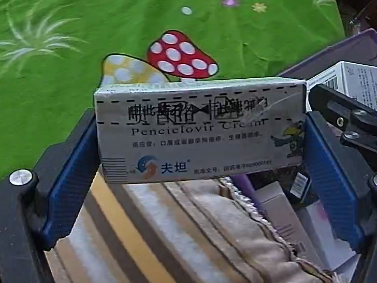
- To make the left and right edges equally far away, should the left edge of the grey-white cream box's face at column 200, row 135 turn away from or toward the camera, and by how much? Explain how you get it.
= Normal (right, down, forward): (0.09, 0.29, -0.95)
Result: turn it 8° away from the camera
